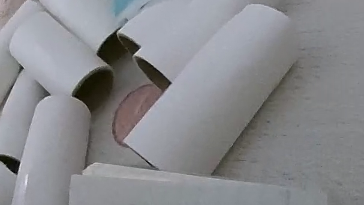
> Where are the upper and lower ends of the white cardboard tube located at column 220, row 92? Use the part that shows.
column 286, row 16 and column 157, row 171
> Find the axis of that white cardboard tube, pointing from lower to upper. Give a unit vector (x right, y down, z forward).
(0.62, -0.74, 0.25)
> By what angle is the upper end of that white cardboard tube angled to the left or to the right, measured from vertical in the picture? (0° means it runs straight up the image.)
Right by 40 deg.
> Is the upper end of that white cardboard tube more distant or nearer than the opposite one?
More distant.
